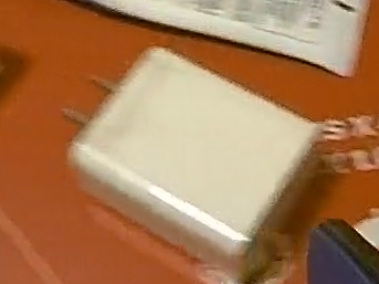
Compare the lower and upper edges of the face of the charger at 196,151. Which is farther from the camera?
upper
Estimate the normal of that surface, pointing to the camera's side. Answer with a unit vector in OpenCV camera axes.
[-0.09, -0.43, -0.90]
